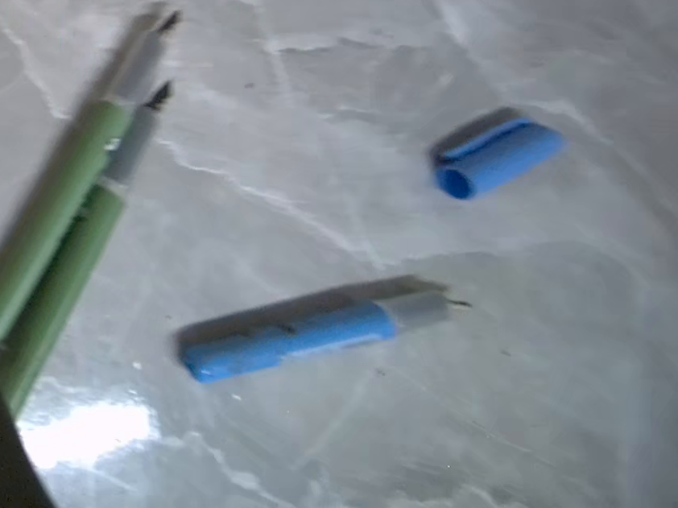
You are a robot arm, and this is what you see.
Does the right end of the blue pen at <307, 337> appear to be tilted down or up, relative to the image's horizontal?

up

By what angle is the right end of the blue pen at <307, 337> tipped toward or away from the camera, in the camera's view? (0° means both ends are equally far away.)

away by 44 degrees

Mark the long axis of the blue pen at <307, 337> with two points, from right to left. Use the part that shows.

<449, 300> and <185, 369>

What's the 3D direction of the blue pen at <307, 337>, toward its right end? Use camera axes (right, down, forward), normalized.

x=0.64, y=-0.23, z=0.73

